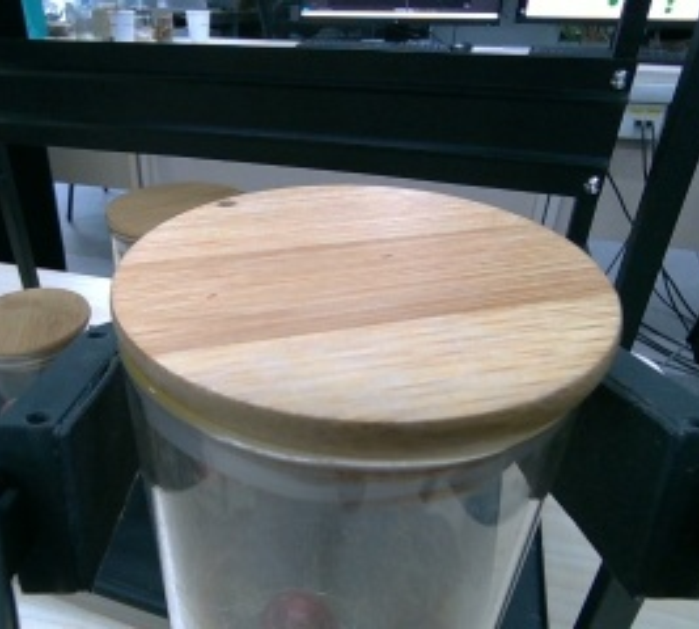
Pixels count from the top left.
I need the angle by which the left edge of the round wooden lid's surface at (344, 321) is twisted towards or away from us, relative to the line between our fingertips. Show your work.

Normal (right, down, forward): x=0.07, y=-0.84, z=-0.54
Line between the fingertips: x=0.99, y=0.01, z=0.12
Result: 0 degrees

